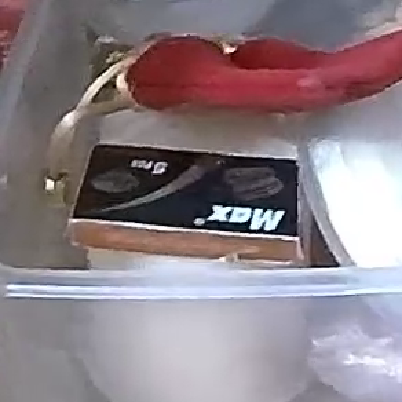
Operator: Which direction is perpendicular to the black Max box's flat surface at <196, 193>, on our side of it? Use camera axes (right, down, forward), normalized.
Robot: (0.00, -0.74, -0.67)
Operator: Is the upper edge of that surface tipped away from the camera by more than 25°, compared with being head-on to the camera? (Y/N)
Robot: Y
